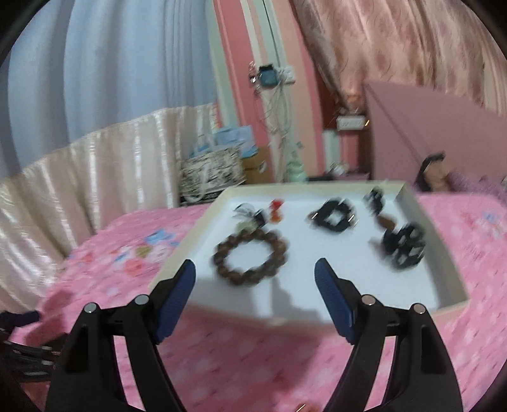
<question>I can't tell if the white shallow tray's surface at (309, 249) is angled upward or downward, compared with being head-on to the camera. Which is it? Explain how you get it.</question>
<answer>Normal (right, down, forward): (-0.18, -0.84, -0.51)
Result: Up</answer>
